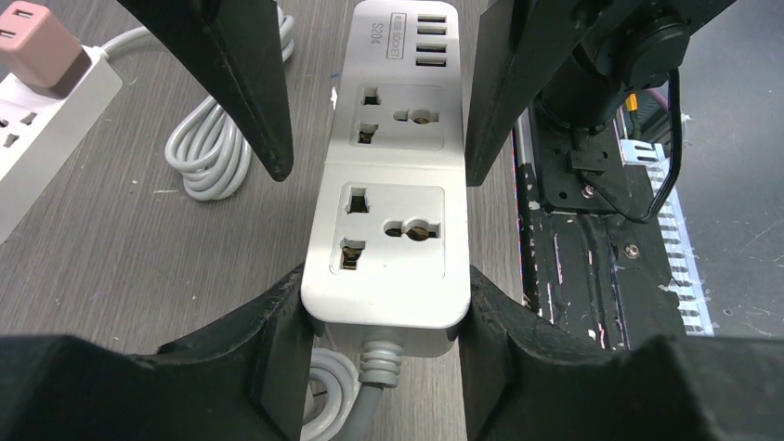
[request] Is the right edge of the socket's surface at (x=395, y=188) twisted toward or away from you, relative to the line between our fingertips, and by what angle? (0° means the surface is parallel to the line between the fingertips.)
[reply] 1 deg away from me
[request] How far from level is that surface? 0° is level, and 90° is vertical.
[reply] 10 deg
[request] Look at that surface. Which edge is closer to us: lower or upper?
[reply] the lower edge
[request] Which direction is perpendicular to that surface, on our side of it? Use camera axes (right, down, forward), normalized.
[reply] x=0.01, y=-0.53, z=-0.85
